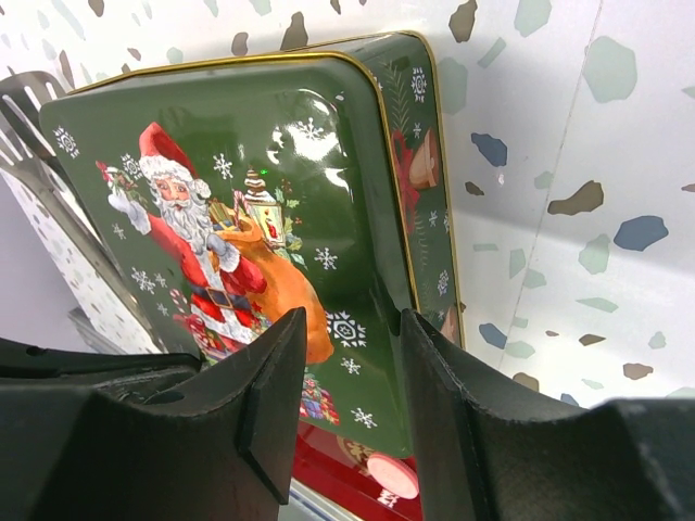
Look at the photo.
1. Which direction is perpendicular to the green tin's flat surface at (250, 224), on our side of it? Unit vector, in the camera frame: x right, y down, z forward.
[-0.50, 0.51, -0.69]
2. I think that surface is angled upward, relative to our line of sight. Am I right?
No
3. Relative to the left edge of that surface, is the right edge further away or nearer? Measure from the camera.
Nearer
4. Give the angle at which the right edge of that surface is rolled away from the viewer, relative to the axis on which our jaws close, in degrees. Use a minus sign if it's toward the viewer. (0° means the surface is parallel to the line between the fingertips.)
-29
